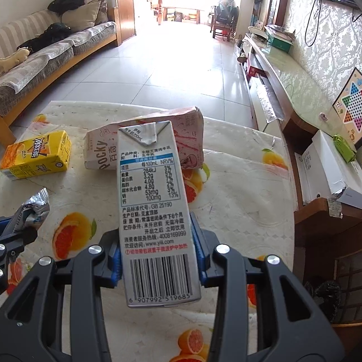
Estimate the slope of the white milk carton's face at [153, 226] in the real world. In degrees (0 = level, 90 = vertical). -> 9°
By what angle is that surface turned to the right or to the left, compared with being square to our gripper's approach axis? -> 9° to the left
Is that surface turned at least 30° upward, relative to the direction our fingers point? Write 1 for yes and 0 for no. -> 1
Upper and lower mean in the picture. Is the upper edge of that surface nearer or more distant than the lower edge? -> More distant
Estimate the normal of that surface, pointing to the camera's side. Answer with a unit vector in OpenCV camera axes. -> x=0.00, y=-0.39, z=-0.92
